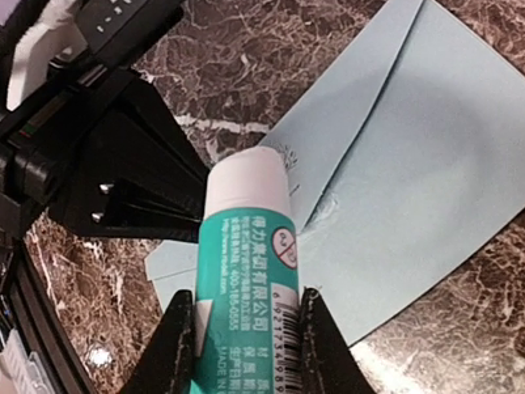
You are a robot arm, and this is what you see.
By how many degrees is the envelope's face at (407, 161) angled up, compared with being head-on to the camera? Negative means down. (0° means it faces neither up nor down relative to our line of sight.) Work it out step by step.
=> Normal (right, down, forward): x=-0.64, y=-0.13, z=-0.76
Result: 11
